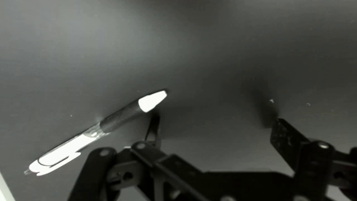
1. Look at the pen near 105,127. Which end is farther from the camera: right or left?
left
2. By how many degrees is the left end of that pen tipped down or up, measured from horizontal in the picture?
31° down
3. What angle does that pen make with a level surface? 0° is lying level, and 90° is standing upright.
0°
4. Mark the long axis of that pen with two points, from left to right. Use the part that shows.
26,175 and 165,91
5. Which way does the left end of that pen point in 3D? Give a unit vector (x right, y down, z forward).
(-0.84, 0.49, 0.25)
